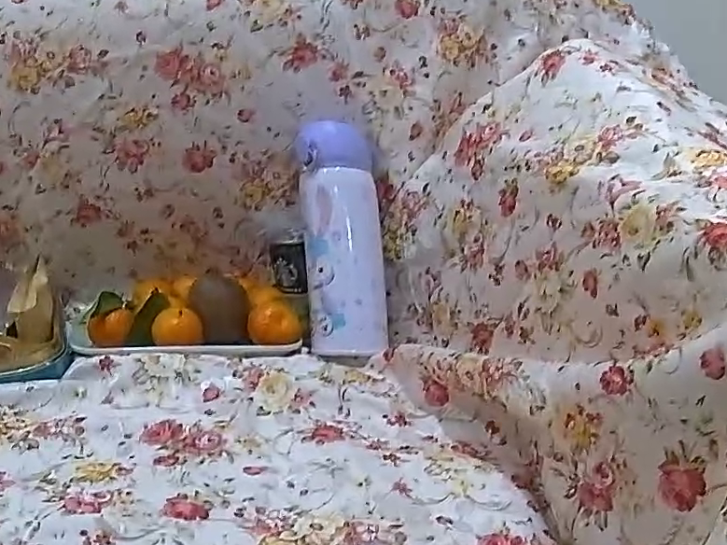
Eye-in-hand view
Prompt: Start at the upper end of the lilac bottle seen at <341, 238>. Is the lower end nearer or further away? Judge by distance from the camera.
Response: Nearer.

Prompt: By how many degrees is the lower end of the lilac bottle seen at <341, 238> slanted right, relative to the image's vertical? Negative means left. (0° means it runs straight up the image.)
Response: 7

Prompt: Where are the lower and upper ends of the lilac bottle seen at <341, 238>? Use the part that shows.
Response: <351, 356> and <324, 121>

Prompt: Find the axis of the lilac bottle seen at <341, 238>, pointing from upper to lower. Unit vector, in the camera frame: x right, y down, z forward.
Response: (0.05, 0.99, -0.10)

